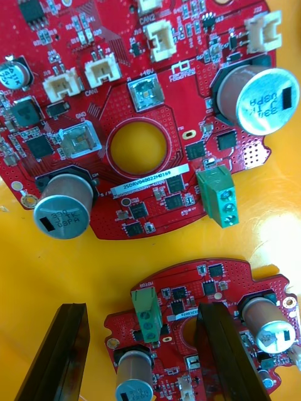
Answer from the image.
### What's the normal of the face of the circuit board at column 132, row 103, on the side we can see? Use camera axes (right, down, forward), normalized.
(0.12, 0.54, -0.83)

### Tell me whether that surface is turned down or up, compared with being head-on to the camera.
down

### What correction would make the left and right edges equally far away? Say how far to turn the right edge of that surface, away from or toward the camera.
turn it 3 deg toward the camera

